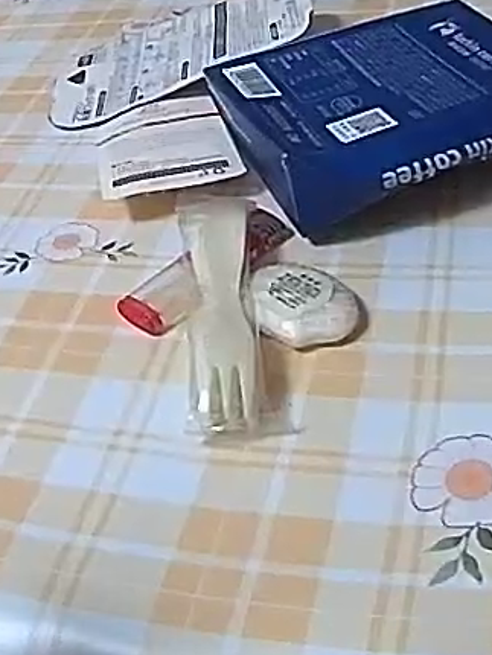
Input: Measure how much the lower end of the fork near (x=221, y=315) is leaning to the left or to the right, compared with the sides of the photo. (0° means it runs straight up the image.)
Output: right by 4 degrees
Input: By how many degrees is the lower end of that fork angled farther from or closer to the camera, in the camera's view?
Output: closer by 40 degrees
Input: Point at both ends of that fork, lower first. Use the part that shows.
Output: (x=229, y=432) and (x=213, y=197)
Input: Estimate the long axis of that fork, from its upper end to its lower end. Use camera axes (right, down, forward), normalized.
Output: x=0.07, y=0.78, z=-0.62
